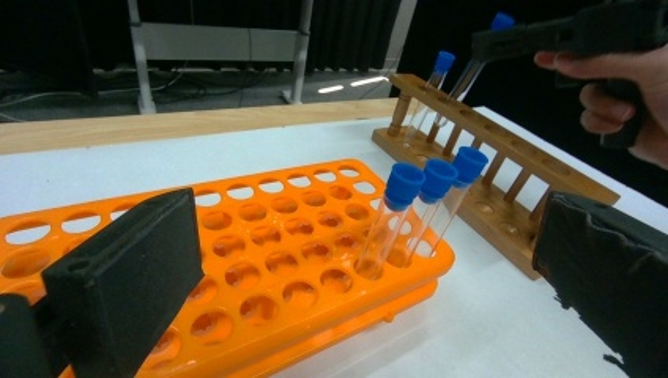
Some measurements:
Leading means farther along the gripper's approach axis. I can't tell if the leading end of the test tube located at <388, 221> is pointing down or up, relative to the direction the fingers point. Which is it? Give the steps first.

Ends: lower <364, 277>; upper <411, 165>
Axis, upper to lower (right, down, forward): [-0.20, 0.77, 0.60]
Fingers: [0.00, -0.30, 0.95]
Result: Down

